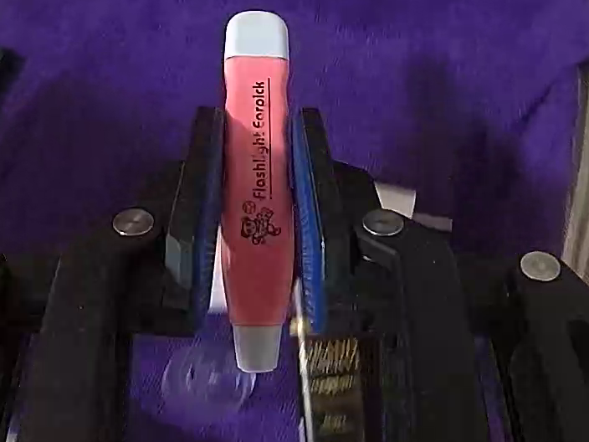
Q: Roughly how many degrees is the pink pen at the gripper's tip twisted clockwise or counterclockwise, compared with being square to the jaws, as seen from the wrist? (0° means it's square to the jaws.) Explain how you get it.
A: Ends: upper [256, 11]; lower [256, 372]
Axis, lower to upper (right, down, forward): x=-0.02, y=-1.00, z=0.05
Fingers: x=-0.06, y=-0.65, z=0.76
Result: 0°
